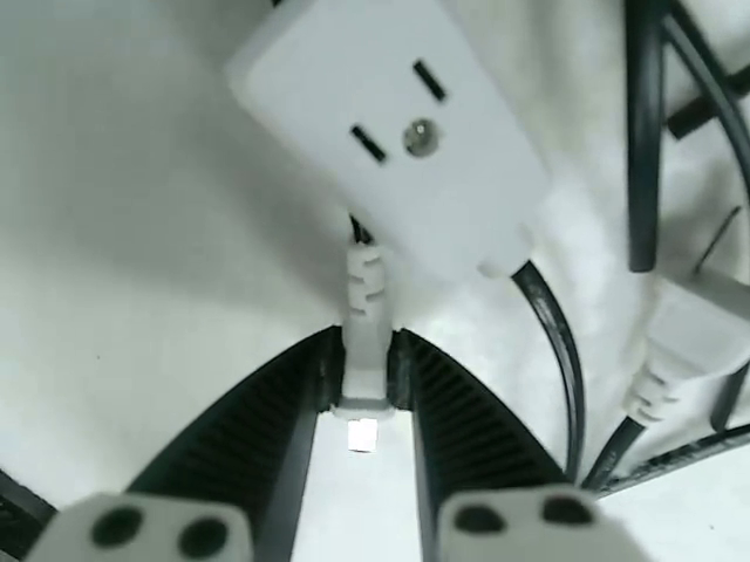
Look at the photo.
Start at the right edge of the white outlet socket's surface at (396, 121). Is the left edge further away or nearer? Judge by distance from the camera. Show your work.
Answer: Normal (right, down, forward): [0.28, 0.46, -0.84]
Result: nearer
